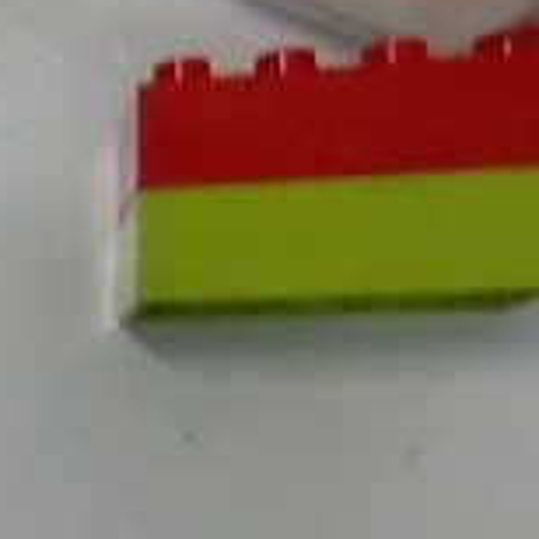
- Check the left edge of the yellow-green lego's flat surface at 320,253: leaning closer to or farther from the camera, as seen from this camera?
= Closer
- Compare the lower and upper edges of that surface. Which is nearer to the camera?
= Lower
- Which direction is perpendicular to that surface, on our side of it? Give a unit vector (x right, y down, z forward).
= [0.17, -0.15, -0.97]
